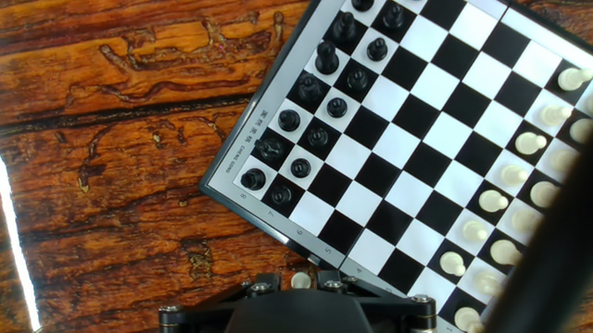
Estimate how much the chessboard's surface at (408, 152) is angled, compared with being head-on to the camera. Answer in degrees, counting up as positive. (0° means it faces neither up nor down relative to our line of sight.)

2

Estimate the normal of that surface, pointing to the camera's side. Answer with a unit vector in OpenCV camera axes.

x=-0.10, y=-0.01, z=-1.00

